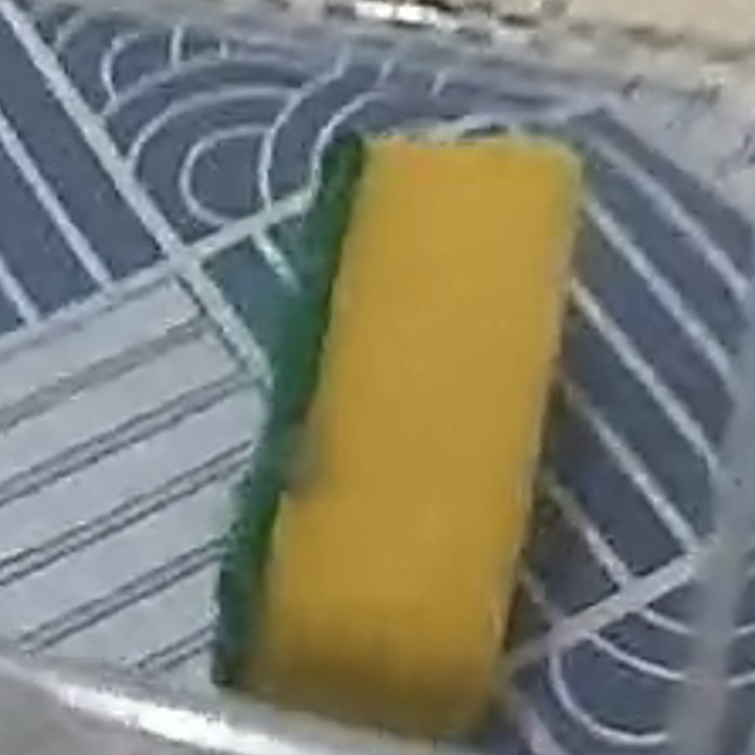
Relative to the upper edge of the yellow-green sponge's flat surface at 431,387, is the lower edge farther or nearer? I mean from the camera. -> Nearer.
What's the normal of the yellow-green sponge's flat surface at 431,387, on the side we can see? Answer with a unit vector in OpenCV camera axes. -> [0.01, -0.43, -0.90]
